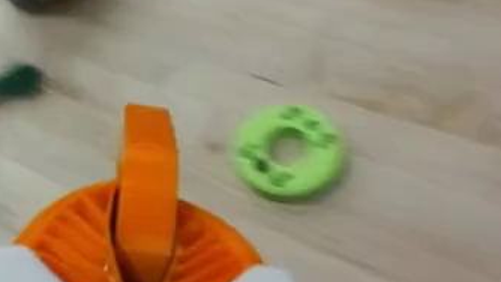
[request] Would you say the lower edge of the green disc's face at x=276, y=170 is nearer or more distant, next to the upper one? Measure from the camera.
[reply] nearer
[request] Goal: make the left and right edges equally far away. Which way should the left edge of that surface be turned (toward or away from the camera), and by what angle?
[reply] turn it toward the camera by 6°
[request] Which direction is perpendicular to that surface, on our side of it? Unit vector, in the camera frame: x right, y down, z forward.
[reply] x=-0.14, y=-0.50, z=-0.86
